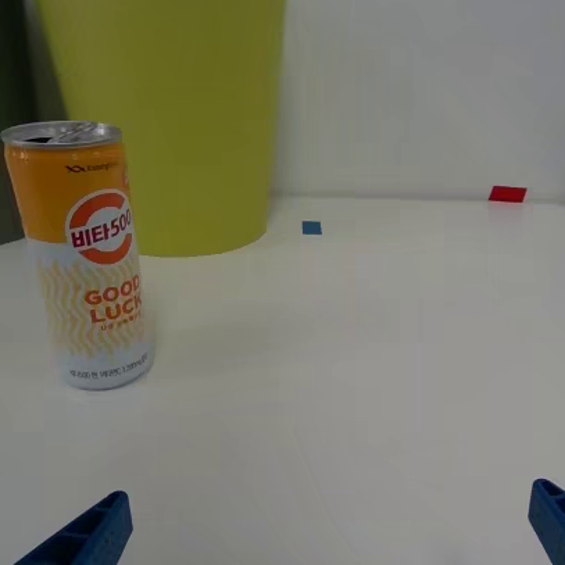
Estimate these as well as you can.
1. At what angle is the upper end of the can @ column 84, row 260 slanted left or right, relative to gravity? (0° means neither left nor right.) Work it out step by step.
Ends: upper column 63, row 121; lower column 105, row 388
Axis, lower to upper (right, down, forward): [0.04, -0.91, -0.42]
Up: [0.01, -0.91, -0.42]
Result: right by 1 degree
